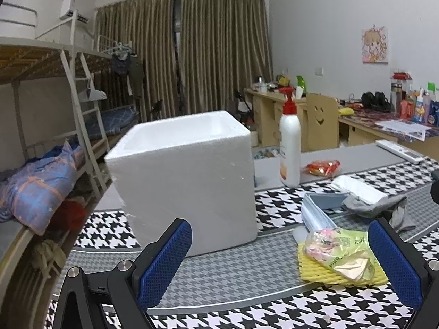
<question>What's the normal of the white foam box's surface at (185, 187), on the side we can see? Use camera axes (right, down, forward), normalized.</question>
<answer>[0.16, 0.37, -0.92]</answer>
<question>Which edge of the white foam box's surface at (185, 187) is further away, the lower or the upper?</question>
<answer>Lower</answer>
